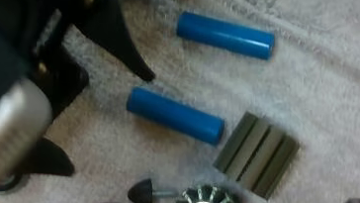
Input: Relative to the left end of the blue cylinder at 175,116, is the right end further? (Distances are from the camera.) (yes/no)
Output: No.
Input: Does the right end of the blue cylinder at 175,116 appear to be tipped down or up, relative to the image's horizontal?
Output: Down.
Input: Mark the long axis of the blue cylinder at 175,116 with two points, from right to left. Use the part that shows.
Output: 222,134 and 128,98
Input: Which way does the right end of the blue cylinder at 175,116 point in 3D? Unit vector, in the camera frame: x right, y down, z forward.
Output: (0.91, 0.34, -0.24)
